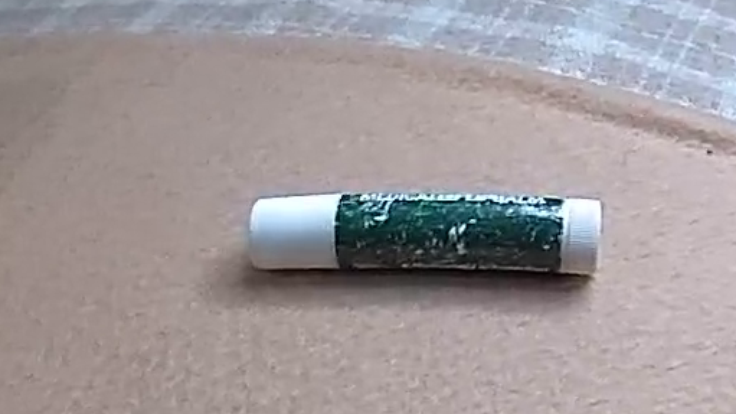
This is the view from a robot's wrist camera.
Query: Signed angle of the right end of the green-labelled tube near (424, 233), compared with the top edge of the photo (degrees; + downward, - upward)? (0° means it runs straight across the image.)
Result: 1
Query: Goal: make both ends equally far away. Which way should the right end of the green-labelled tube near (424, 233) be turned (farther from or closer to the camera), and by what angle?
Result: turn it farther from the camera by 8 degrees
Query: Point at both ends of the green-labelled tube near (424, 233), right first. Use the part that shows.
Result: (601, 241) and (246, 237)
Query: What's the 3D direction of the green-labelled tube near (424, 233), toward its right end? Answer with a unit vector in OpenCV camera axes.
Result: [0.98, 0.01, -0.19]
